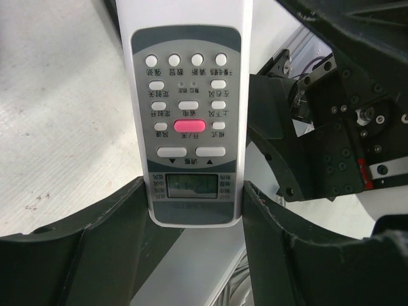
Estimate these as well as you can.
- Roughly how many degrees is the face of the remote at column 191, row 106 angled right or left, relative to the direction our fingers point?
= 2° left.
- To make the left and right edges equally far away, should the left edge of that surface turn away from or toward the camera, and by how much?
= Turn it 5° toward the camera.
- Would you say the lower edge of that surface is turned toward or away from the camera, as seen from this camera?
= Away from the camera.
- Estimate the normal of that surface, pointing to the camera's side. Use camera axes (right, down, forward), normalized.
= [-0.04, 0.41, -0.91]
